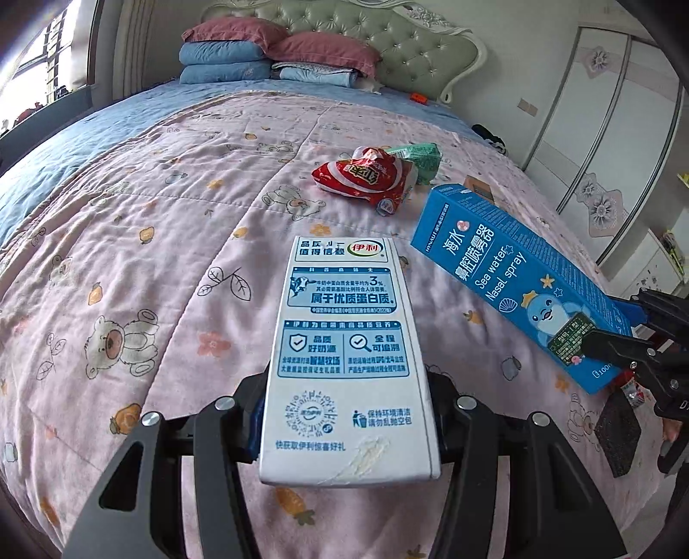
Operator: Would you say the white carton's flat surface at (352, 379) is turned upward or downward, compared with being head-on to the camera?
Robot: up
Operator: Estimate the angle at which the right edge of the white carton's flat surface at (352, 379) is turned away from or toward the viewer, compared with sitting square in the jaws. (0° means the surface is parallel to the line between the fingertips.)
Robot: 2° away
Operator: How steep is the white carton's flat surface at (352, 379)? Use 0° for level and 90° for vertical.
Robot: 9°
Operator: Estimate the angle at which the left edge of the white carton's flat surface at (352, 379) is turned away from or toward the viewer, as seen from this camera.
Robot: 4° toward
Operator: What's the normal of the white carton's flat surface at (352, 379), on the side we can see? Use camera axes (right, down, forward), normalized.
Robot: [0.05, -0.70, -0.71]
